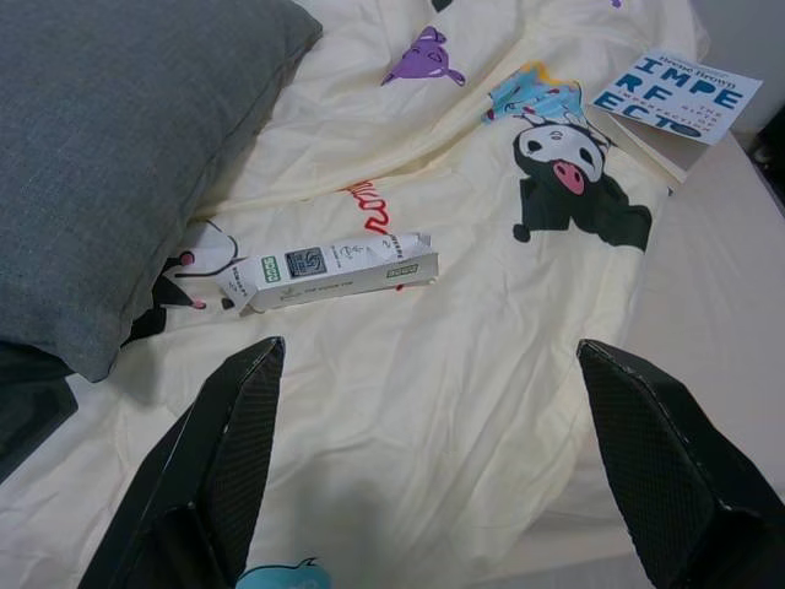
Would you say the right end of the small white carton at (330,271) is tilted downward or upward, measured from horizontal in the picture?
up
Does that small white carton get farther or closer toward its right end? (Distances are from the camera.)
farther
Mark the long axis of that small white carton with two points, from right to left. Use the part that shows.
(436,251) and (218,292)
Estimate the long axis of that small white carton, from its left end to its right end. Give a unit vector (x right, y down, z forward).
[0.94, -0.20, 0.26]
